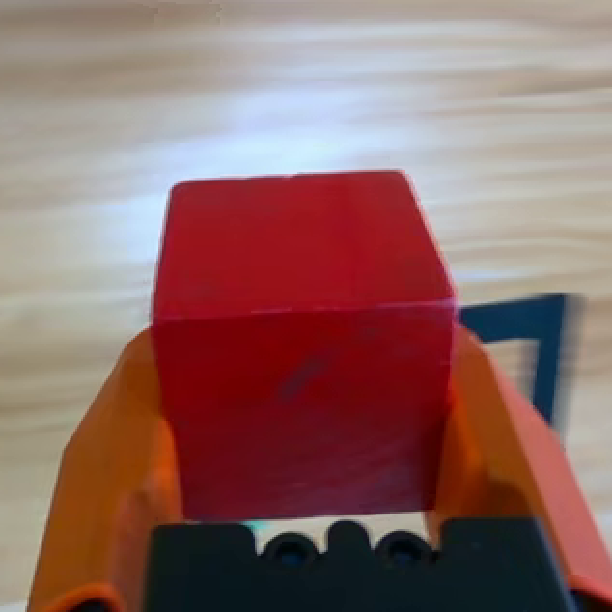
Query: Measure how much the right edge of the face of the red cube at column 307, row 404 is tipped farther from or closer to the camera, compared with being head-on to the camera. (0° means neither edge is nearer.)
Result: 5 degrees farther
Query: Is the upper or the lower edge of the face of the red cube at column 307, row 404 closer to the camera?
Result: upper
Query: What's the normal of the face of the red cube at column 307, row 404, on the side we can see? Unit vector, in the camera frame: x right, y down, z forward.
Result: (0.07, 0.58, -0.81)
